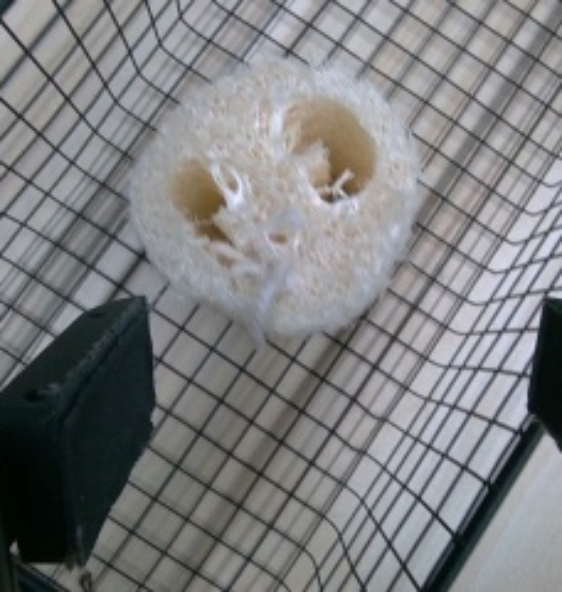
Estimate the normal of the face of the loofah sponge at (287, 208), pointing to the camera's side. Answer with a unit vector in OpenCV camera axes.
x=-0.07, y=-0.26, z=-0.96
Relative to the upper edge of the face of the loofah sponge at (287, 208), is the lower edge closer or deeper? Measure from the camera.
Closer
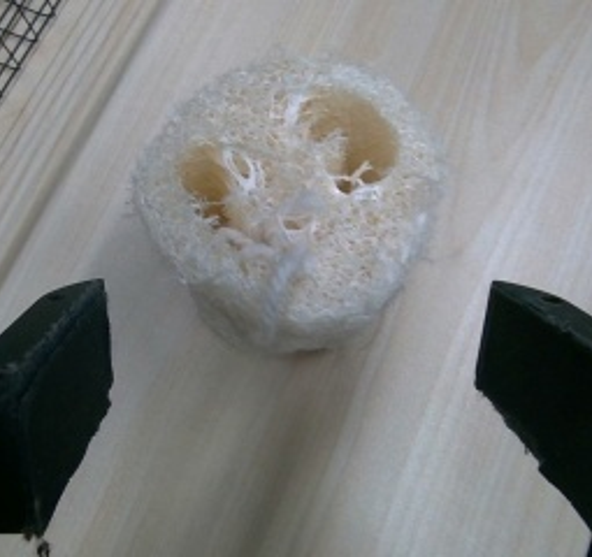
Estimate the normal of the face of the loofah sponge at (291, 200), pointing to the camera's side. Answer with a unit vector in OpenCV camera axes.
x=0.03, y=-0.44, z=-0.90
